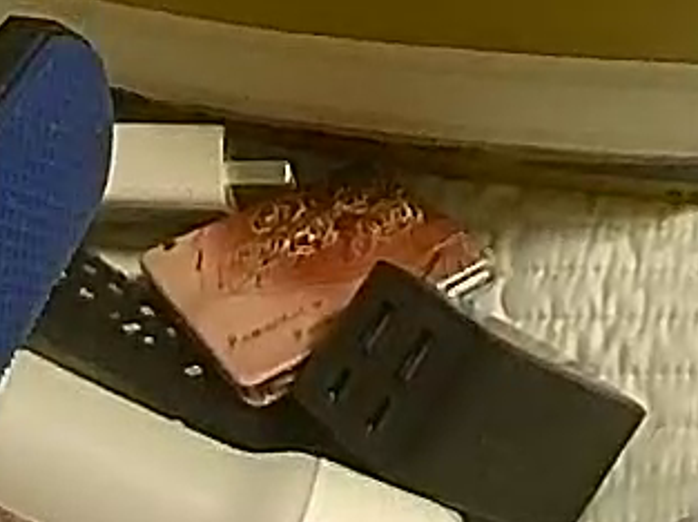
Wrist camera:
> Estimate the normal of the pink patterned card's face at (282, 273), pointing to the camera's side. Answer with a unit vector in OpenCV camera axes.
(-0.24, -0.77, -0.59)
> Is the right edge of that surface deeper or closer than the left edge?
Closer.
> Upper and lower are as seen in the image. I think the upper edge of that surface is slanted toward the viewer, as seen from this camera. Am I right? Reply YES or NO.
NO
